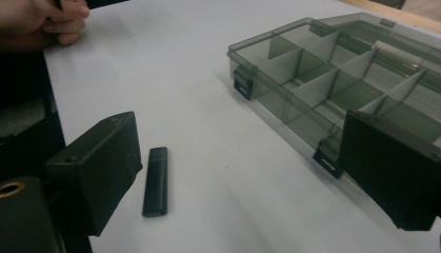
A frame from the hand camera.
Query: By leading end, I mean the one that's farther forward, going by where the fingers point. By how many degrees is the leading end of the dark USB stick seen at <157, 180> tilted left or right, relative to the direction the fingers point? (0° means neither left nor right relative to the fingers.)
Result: left by 11 degrees
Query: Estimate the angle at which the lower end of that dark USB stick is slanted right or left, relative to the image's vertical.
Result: left by 2 degrees
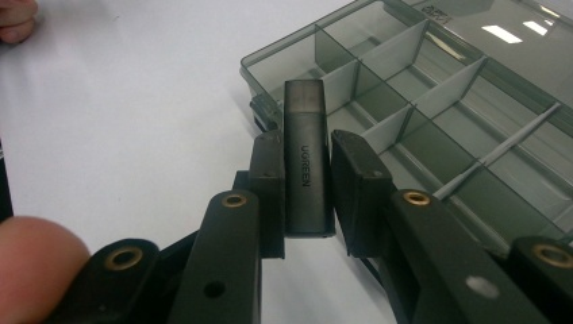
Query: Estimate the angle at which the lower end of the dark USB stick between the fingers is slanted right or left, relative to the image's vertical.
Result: right by 1 degree
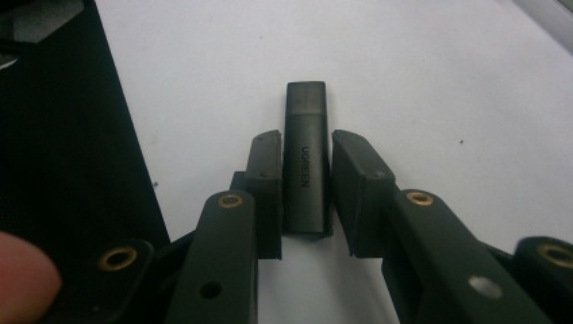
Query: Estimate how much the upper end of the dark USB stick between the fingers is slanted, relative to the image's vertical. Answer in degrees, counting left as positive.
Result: 1
